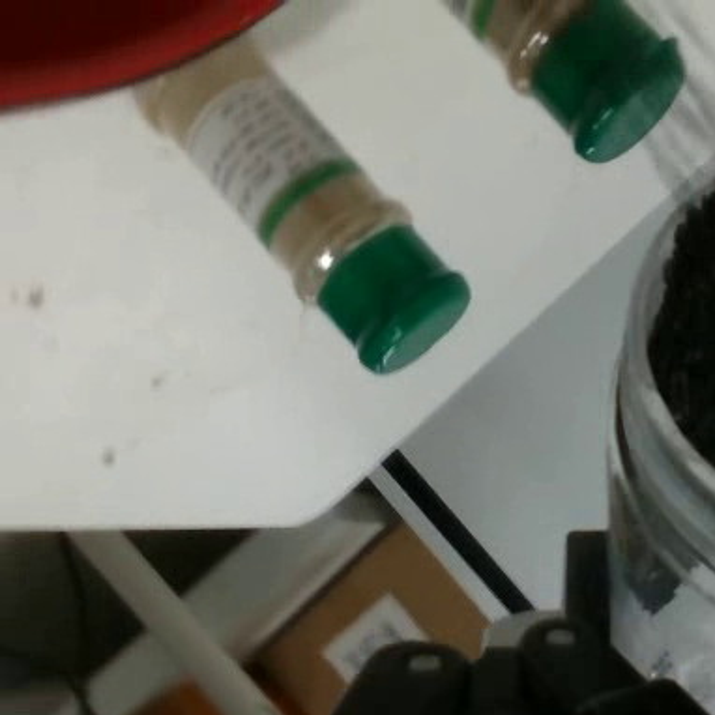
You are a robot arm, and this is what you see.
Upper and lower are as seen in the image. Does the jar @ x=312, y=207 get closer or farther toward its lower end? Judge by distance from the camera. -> Closer
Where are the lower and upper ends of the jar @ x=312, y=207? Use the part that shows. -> x=431, y=345 and x=179, y=53
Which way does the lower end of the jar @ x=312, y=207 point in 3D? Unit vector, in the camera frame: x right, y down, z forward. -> (0.60, 0.73, -0.32)
